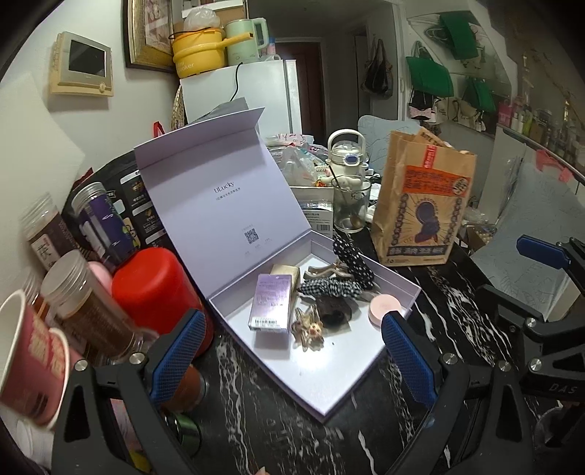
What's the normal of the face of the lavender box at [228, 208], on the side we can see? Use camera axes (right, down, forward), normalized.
x=0.51, y=-0.15, z=-0.85

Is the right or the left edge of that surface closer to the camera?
The left edge.

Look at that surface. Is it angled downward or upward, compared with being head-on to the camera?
Upward.

